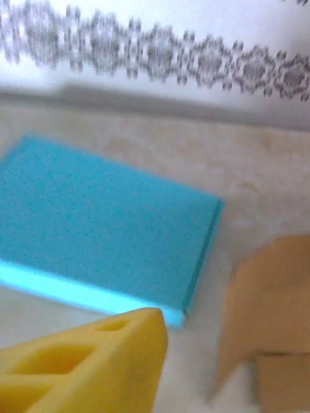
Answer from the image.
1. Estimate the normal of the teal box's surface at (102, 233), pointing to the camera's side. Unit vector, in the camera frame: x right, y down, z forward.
x=0.08, y=-0.59, z=-0.81
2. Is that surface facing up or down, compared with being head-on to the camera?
Up
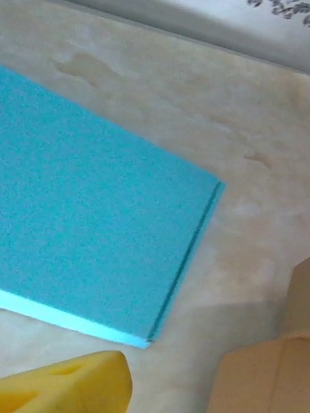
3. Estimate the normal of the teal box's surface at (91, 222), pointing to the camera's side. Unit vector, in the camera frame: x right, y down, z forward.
x=0.15, y=-0.35, z=-0.92
